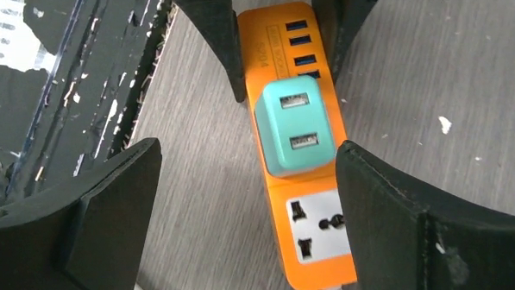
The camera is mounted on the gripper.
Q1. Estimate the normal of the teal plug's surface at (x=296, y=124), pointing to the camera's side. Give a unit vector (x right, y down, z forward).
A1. [0.08, -0.08, -0.99]

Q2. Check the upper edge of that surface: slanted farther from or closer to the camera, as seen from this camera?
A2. Farther.

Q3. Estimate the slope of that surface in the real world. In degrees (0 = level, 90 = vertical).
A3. 10°.

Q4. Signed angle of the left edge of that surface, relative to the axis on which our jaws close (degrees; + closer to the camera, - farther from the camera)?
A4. 4

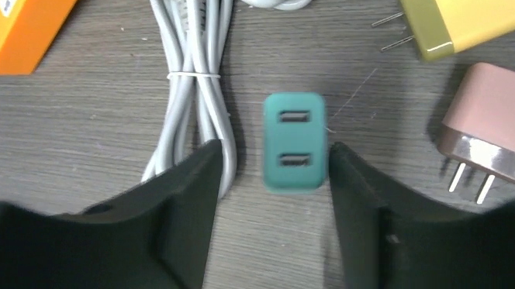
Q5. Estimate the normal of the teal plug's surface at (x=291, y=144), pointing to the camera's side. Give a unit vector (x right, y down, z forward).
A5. [-0.12, 0.06, -0.99]

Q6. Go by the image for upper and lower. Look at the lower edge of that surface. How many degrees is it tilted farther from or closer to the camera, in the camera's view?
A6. 4° farther.

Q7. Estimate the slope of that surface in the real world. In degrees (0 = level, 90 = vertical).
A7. 18°.

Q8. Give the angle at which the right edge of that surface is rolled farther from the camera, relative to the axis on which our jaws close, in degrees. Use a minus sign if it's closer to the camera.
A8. -3

